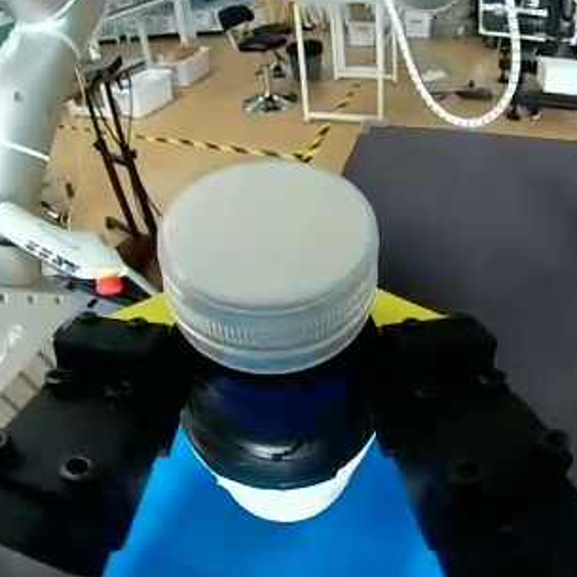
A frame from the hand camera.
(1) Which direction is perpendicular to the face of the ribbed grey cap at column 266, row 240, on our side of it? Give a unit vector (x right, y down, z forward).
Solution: [0.00, -0.45, -0.89]
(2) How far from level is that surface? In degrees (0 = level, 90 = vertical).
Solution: 13°
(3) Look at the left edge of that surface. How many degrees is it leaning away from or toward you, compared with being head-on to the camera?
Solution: Away by 3°
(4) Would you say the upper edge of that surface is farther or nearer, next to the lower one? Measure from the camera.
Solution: Farther
